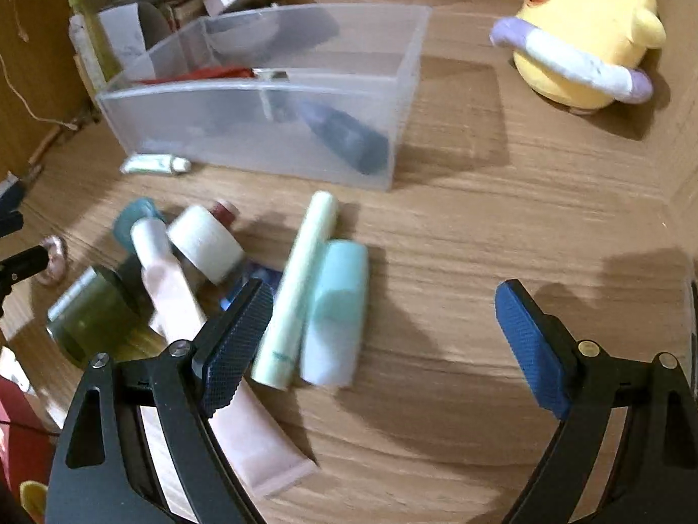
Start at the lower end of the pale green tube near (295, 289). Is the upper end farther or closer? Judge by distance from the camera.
Farther.

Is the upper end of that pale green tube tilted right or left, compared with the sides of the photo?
Right.

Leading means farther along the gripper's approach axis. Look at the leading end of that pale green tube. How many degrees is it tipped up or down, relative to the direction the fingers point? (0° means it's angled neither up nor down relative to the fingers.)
Up by 35°.

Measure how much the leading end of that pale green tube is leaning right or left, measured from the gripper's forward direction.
Right by 9°.

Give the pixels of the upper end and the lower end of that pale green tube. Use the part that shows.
(325, 191) and (271, 387)

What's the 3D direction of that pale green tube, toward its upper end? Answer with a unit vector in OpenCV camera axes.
(0.18, -0.86, 0.47)

